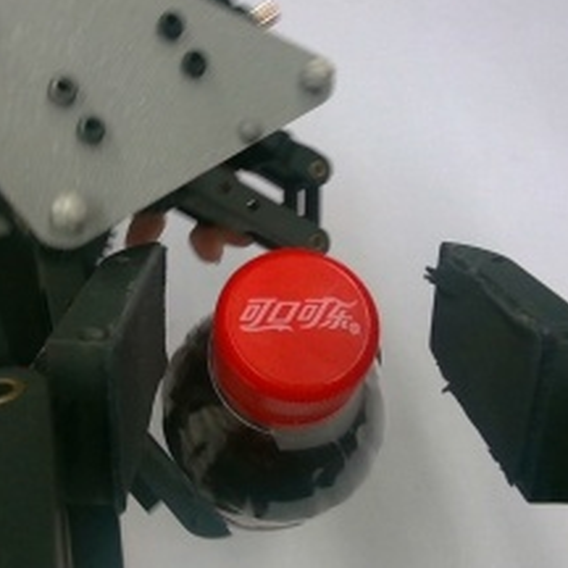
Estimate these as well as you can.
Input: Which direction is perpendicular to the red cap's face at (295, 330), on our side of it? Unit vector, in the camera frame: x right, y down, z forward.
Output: x=0.10, y=-0.32, z=-0.94
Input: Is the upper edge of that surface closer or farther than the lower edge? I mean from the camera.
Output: Farther.
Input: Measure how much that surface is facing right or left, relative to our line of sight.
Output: 7 degrees right.
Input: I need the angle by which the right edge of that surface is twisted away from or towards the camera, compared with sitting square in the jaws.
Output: 2 degrees away from the camera.
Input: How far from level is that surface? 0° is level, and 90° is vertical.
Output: 5 degrees.
